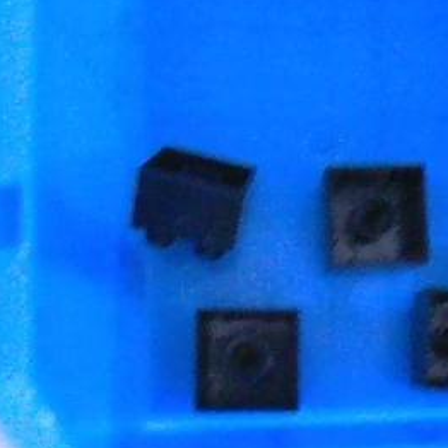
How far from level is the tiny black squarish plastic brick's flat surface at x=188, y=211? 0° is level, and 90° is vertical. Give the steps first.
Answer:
Normal (right, down, forward): [-0.12, 0.31, -0.94]
Up: [-0.06, -0.17, -0.98]
Result: 28°
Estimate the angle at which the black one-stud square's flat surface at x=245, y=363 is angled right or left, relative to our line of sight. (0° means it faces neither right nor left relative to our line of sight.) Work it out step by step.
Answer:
Normal (right, down, forward): [-0.03, -0.22, -0.97]
Result: 0°
